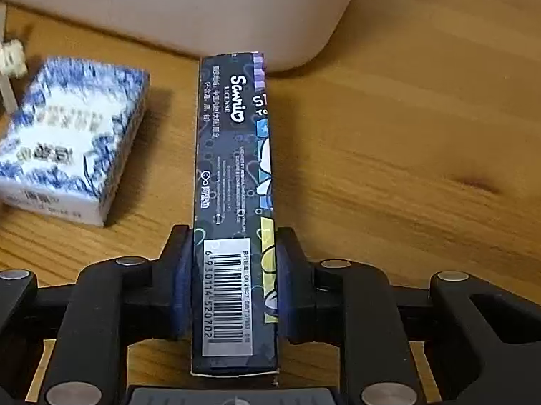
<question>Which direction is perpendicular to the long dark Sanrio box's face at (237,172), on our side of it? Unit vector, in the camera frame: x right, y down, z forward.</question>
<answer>[-0.06, -0.46, -0.89]</answer>
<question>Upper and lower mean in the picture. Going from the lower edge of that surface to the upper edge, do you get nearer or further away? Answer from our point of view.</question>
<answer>Further away</answer>
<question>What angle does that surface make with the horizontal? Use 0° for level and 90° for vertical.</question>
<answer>10°</answer>
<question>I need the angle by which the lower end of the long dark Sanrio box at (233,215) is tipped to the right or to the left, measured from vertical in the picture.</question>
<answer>0°</answer>
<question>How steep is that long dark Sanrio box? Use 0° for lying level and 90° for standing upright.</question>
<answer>5°</answer>
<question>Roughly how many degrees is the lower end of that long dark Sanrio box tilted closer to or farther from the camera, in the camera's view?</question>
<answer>27° closer</answer>
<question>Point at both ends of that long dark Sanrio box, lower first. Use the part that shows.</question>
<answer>(232,376) and (234,52)</answer>
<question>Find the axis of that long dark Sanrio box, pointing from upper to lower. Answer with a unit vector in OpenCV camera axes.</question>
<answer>[0.03, 0.90, -0.44]</answer>
